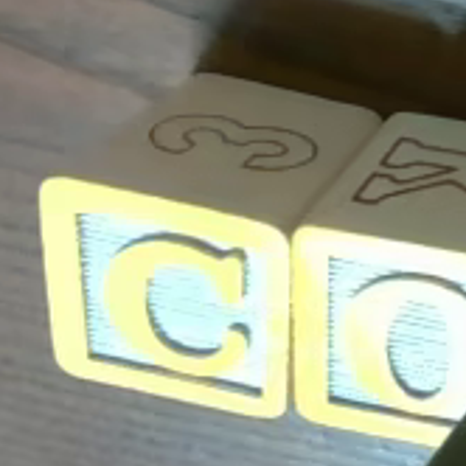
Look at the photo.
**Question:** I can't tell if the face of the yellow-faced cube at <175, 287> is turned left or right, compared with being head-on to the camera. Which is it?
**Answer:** Left

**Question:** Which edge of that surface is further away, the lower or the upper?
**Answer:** The lower edge

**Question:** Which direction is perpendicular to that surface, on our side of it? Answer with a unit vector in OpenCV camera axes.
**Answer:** x=-0.45, y=0.52, z=-0.72

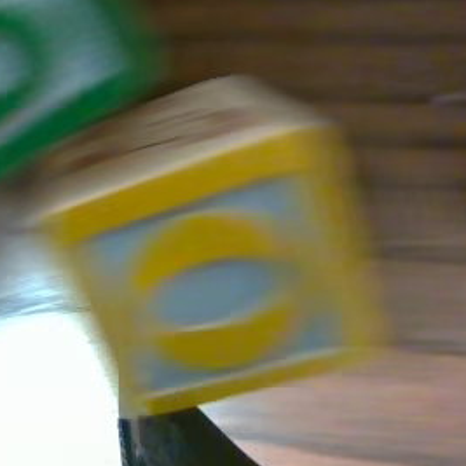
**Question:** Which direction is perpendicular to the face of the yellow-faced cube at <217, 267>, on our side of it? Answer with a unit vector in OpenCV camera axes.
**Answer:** x=0.24, y=0.36, z=-0.90

